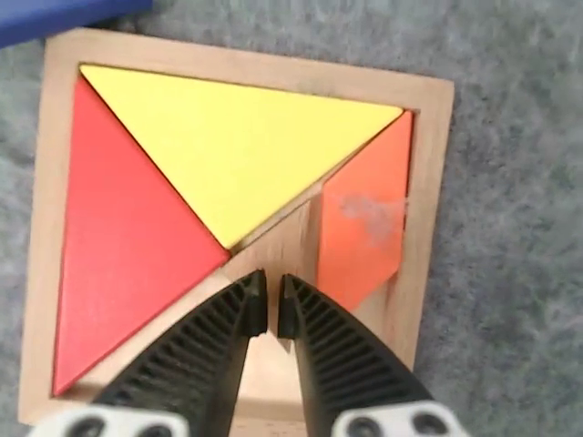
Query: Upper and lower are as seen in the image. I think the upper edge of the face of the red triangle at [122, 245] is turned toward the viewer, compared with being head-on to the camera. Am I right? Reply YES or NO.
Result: YES
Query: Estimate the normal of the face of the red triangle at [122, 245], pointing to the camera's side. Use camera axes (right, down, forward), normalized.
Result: (0.02, 0.08, -1.00)
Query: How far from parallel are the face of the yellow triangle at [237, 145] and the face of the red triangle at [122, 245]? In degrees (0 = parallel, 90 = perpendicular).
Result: 2°.
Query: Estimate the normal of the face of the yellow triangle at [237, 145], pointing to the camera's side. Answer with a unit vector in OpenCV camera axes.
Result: (0.05, 0.08, -1.00)
